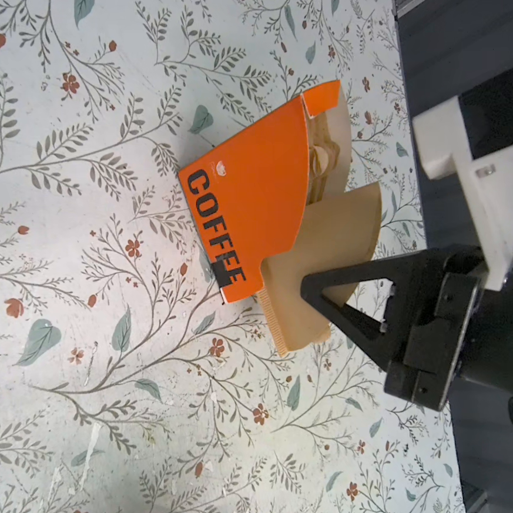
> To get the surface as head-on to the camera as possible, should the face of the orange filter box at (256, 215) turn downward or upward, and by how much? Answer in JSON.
{"turn": "up", "degrees": 20}
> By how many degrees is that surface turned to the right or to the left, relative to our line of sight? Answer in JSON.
{"direction": "left", "degrees": 35}
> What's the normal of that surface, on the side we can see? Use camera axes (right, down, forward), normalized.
(-0.55, 0.34, -0.76)
